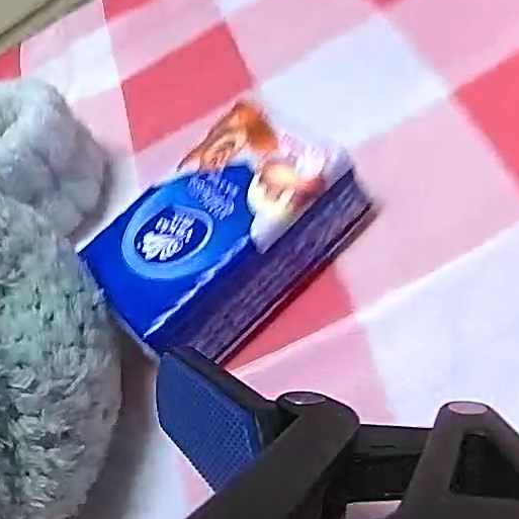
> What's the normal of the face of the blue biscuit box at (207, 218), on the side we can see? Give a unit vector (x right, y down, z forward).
x=-0.28, y=-0.59, z=-0.76
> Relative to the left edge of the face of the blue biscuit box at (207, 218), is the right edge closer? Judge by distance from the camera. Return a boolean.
true
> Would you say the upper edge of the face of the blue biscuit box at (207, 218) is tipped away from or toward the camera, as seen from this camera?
away from the camera
